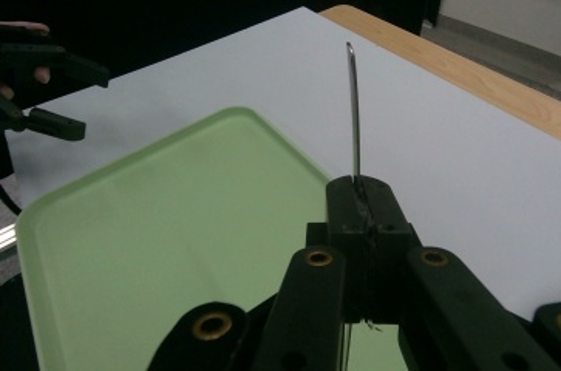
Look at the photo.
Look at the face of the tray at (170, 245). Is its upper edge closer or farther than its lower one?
farther

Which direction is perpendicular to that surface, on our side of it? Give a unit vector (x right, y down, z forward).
x=-0.16, y=-0.63, z=-0.76

